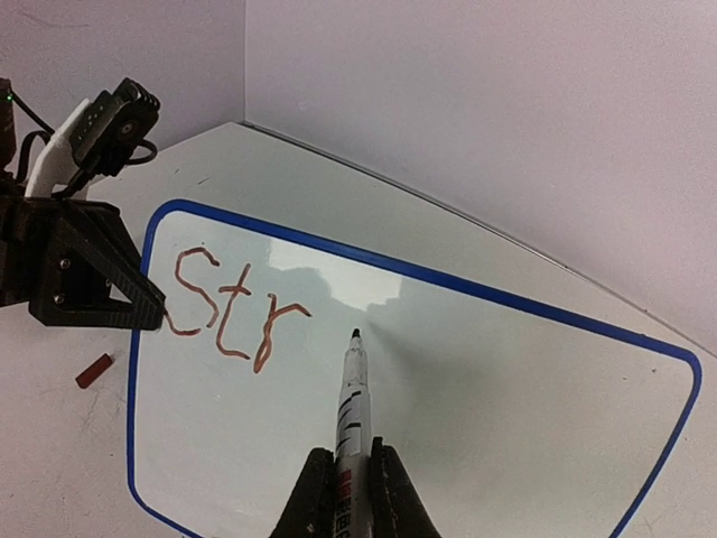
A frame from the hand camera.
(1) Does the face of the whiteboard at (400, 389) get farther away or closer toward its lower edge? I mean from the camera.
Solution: farther away
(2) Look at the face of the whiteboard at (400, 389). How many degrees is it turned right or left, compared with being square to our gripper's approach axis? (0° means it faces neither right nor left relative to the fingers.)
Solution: 10° left
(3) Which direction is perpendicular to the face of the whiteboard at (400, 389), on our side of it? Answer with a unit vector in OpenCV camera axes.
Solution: [-0.14, 0.15, -0.98]
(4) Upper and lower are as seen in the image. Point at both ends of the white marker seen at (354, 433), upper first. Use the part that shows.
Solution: (356, 330) and (351, 537)
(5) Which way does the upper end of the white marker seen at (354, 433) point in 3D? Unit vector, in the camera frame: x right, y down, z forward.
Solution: [0.00, -0.34, 0.94]
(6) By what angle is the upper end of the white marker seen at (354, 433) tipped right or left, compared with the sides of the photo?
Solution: 1° right
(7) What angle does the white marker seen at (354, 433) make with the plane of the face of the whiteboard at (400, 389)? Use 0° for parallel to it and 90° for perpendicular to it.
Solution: 77°
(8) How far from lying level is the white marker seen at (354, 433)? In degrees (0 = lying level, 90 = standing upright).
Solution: 22°
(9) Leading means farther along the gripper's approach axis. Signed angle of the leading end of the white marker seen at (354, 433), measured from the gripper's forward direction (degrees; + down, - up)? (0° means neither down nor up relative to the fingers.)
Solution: 6
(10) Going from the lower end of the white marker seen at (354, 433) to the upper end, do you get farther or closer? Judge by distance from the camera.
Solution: farther
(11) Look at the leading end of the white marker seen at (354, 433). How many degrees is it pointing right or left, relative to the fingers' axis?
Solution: 2° right
